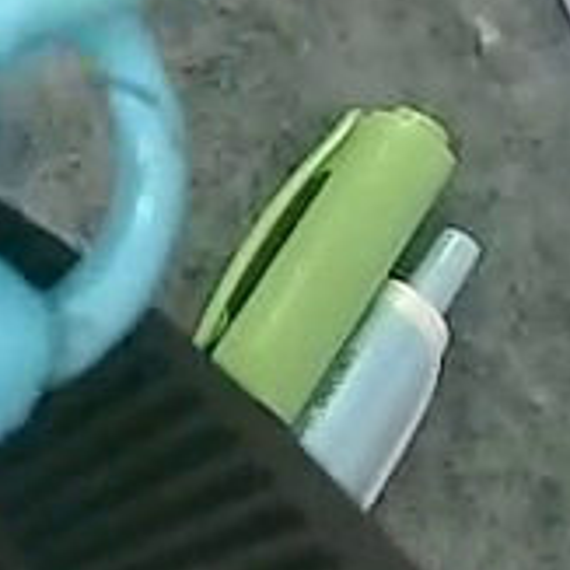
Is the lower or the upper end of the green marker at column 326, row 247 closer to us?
lower
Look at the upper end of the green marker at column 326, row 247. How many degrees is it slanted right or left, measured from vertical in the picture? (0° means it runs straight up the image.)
right by 32 degrees
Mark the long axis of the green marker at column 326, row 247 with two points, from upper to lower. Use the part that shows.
column 413, row 109 and column 239, row 386
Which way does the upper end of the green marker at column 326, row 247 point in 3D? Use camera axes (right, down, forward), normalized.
[0.53, -0.82, 0.21]
